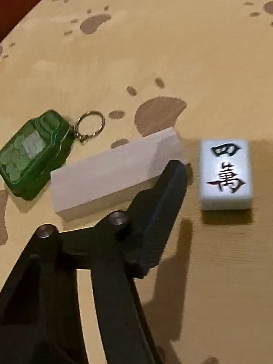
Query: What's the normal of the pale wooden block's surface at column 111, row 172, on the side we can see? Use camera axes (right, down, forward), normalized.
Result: x=-0.28, y=-0.41, z=-0.87
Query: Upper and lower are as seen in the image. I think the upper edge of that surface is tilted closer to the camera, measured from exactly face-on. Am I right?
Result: No.
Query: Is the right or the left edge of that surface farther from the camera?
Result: Left.
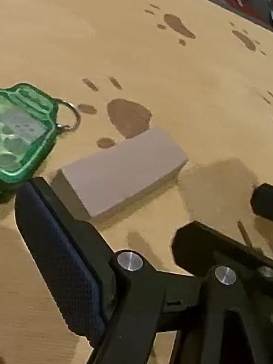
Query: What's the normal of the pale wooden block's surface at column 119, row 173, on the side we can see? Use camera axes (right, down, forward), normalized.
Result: x=0.52, y=-0.55, z=-0.65
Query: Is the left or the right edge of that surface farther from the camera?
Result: Right.
